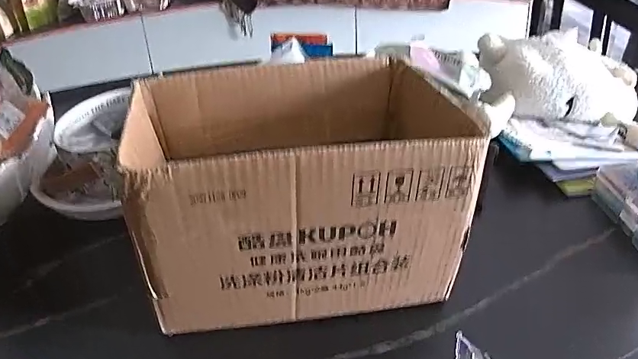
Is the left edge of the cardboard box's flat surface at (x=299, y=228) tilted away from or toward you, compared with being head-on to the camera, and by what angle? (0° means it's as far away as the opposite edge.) Toward by 12 degrees.
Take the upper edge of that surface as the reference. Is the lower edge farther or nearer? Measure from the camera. Farther.
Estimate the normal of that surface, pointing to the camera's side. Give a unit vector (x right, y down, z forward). (0.20, 0.56, -0.80)
